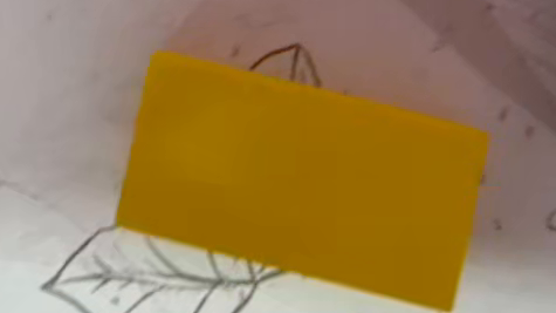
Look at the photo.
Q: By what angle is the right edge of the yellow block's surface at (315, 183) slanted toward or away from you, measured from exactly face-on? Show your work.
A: Normal (right, down, forward): x=0.03, y=0.15, z=-0.99
Result: away by 4 degrees
